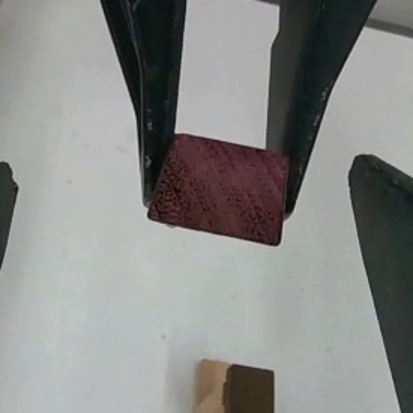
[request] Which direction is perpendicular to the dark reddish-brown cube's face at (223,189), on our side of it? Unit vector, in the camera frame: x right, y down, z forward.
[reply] x=0.09, y=-0.59, z=-0.80
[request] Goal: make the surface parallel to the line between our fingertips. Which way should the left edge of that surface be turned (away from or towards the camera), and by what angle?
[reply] Turn it away from the camera by 6°
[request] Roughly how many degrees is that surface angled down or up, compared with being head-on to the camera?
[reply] Up by 38°
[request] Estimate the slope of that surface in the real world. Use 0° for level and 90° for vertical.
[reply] 12°
